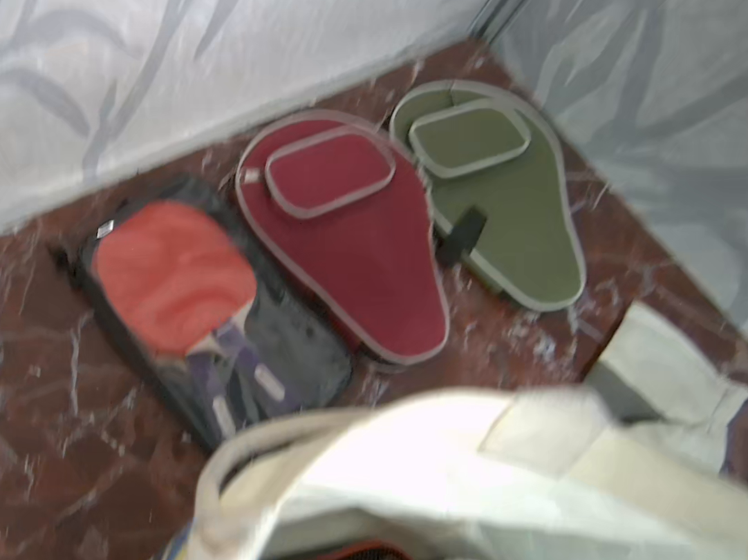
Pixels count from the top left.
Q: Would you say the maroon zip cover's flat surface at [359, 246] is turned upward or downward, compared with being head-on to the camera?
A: Upward.
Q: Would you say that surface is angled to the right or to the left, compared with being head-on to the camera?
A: To the right.
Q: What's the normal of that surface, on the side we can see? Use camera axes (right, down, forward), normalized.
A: (0.36, -0.38, -0.85)
